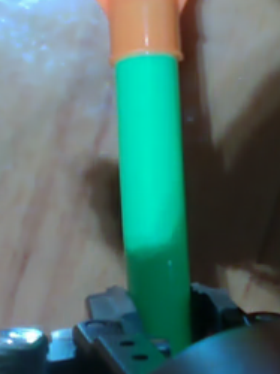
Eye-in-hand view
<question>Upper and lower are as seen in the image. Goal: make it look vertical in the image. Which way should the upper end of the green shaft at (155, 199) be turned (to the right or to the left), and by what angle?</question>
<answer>turn it 3 degrees to the right</answer>
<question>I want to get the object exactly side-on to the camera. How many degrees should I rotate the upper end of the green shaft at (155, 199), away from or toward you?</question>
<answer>turn it 4 degrees toward me</answer>
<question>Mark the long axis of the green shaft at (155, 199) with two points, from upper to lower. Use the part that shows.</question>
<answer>(147, 54) and (164, 351)</answer>
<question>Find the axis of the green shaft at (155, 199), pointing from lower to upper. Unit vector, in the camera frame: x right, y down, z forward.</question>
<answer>(-0.05, -0.99, 0.09)</answer>
